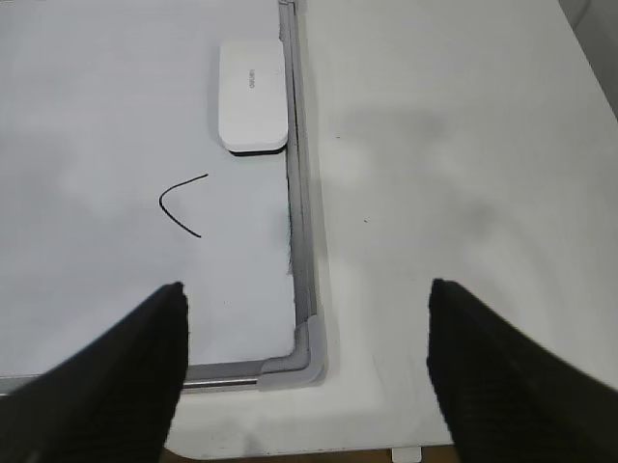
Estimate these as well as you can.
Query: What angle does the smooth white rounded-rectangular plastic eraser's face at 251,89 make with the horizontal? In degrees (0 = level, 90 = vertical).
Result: 3 degrees
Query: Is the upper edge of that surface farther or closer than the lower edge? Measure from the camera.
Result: farther
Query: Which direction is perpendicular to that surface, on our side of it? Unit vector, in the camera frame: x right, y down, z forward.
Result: [-0.02, -0.46, -0.89]
